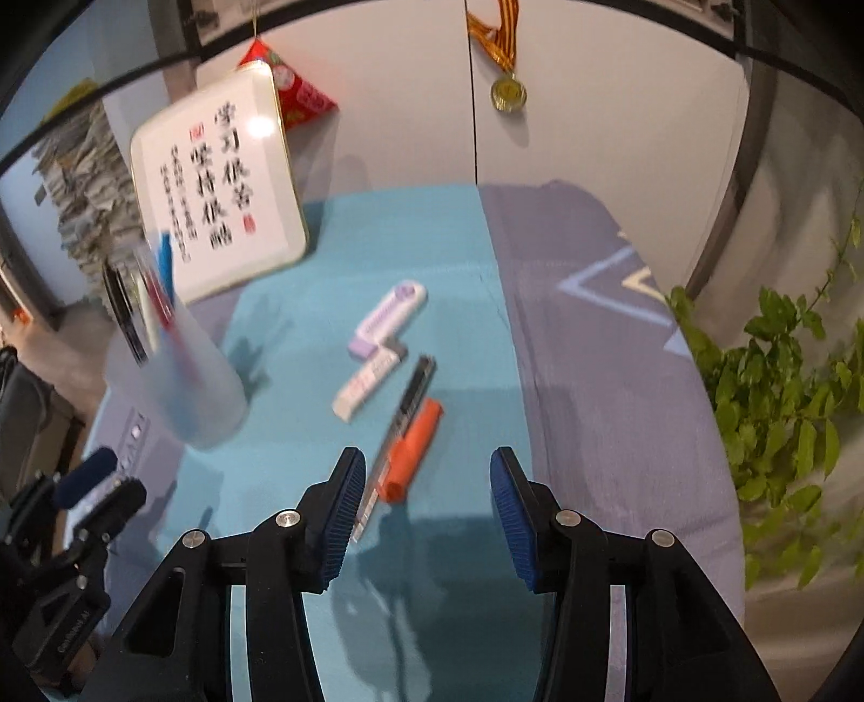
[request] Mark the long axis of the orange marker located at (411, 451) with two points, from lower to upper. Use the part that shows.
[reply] (384, 501) and (436, 400)
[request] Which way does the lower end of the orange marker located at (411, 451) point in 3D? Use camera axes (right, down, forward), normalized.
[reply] x=-0.42, y=0.74, z=-0.52
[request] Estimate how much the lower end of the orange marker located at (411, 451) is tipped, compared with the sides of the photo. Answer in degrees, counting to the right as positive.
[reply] -27
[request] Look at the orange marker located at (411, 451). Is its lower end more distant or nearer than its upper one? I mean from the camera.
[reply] nearer
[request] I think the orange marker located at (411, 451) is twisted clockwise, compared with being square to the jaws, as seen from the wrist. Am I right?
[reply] yes
